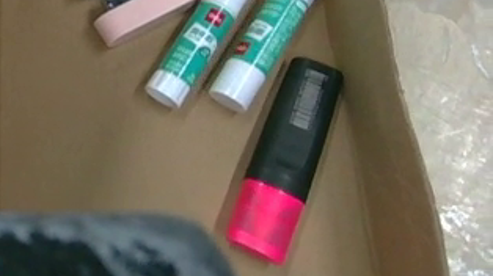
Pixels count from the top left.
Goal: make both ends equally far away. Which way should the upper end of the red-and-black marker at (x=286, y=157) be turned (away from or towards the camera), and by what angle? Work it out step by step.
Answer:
Ends: upper (x=319, y=62); lower (x=252, y=254)
Axis, lower to upper (right, down, forward): [0.34, -0.90, 0.26]
Result: turn it towards the camera by 15 degrees
